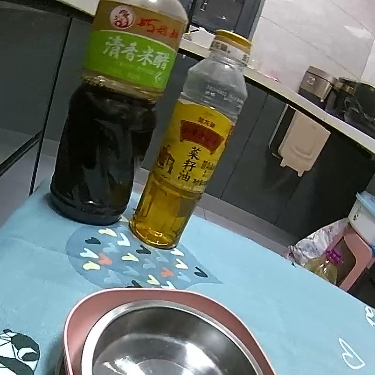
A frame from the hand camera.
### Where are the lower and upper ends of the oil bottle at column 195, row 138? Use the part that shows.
column 146, row 243 and column 239, row 35

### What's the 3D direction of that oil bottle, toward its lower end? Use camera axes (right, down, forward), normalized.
[-0.44, 0.86, 0.27]

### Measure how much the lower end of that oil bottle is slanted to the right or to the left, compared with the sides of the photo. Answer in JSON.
{"direction": "left", "degrees": 24}

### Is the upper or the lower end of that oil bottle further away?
the lower end

